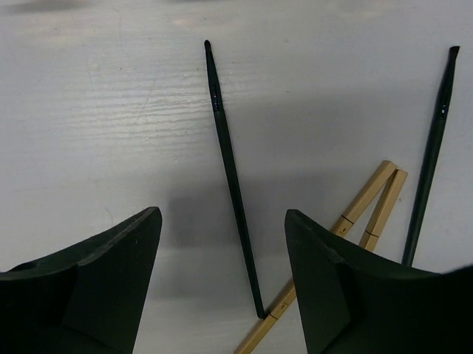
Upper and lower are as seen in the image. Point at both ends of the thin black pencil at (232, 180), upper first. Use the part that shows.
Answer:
(204, 41) and (261, 318)
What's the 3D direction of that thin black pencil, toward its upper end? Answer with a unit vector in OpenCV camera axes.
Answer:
x=-0.19, y=-0.96, z=-0.18
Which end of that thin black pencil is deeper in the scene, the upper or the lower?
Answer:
lower
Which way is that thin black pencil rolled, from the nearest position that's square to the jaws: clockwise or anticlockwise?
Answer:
anticlockwise
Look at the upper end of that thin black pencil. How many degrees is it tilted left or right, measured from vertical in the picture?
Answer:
left by 12 degrees
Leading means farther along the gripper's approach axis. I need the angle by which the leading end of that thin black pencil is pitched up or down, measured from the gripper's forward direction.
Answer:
up by 51 degrees
